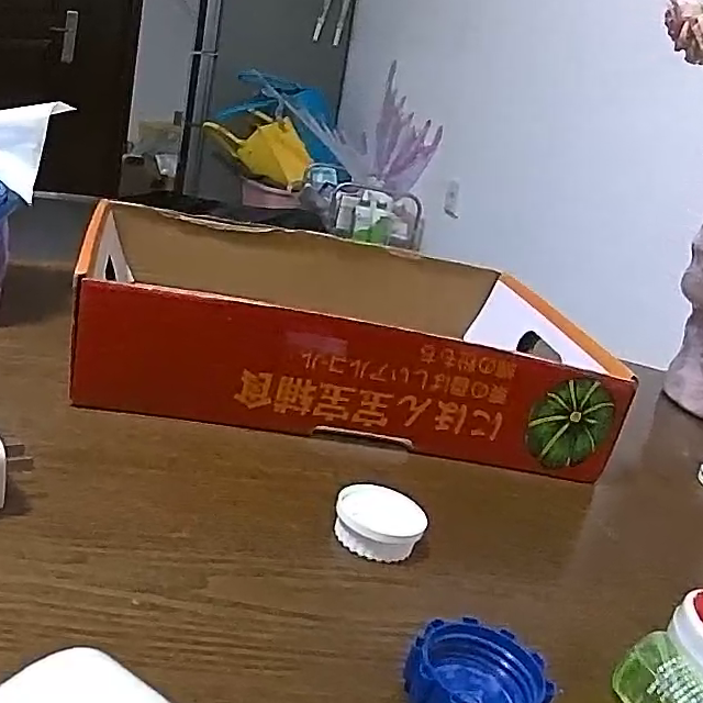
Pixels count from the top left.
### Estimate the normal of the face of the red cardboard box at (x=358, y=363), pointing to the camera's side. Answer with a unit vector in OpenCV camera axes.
(0.20, 0.40, -0.90)

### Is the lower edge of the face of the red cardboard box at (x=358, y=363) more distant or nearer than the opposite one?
more distant

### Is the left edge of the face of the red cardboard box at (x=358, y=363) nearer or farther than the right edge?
nearer

